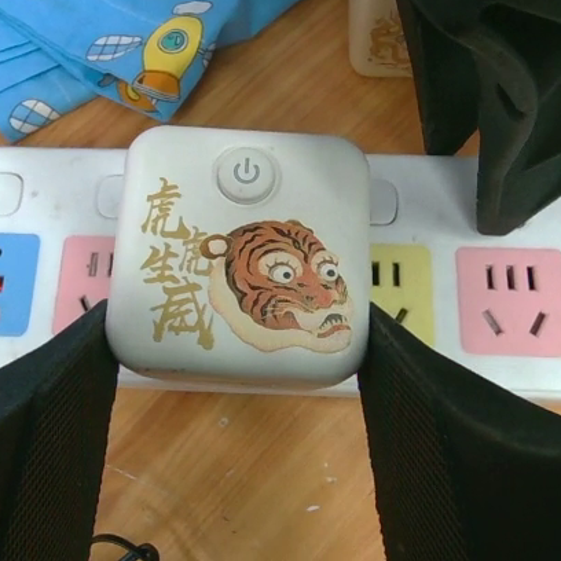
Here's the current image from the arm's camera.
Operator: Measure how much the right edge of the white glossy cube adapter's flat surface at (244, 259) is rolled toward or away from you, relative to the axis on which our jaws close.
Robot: 1 degree toward me
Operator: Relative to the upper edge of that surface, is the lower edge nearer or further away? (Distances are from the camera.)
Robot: Nearer
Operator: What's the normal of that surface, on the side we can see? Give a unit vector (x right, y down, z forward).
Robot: [0.04, -0.24, -0.97]
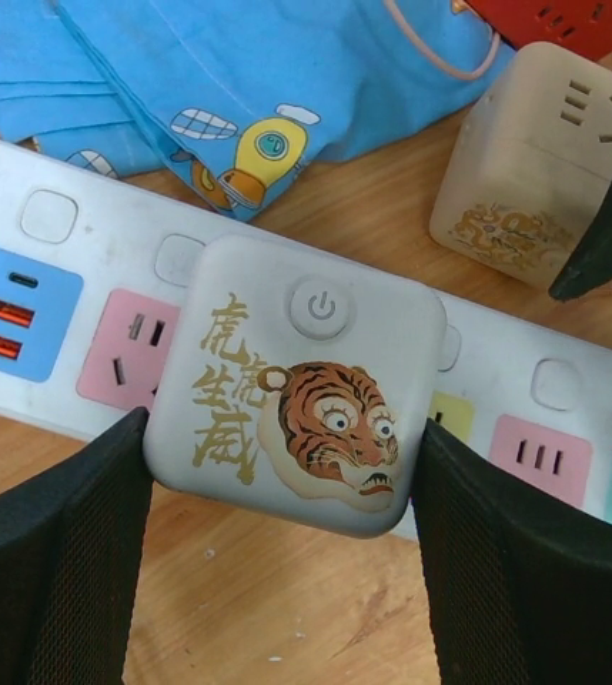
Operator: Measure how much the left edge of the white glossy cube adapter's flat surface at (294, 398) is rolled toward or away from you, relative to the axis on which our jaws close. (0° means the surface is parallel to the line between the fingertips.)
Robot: 2 degrees toward me
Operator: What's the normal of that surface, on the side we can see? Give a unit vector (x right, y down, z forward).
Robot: [0.05, -0.18, -0.98]
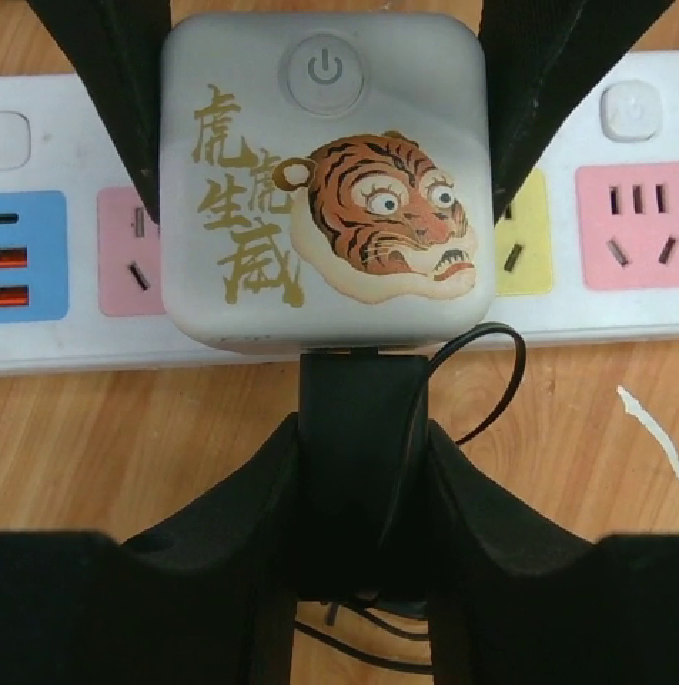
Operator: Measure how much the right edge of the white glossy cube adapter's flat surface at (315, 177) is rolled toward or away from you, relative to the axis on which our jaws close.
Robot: 3 degrees away from me
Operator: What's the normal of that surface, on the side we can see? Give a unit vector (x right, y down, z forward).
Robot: [-0.01, -0.04, -1.00]
